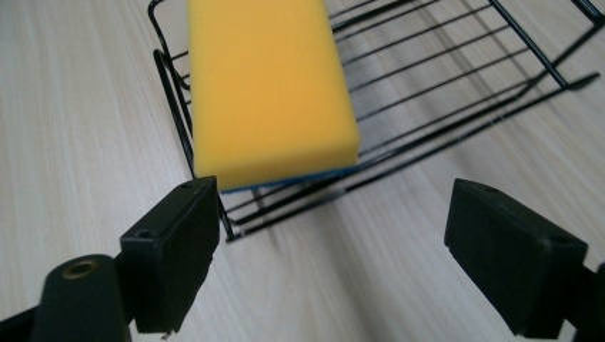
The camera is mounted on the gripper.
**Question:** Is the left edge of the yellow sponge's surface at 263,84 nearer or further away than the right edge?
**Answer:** further away

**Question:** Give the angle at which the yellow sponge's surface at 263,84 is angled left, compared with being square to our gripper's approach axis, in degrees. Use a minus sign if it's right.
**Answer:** 6

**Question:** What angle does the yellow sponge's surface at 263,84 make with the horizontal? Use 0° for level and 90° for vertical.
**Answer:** 1 degree

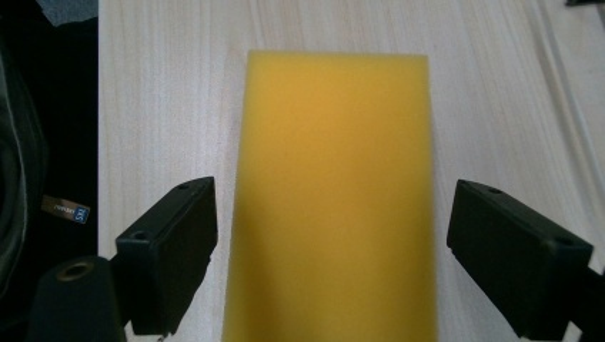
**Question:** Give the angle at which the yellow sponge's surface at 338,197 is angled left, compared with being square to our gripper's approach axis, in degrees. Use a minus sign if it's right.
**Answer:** 2

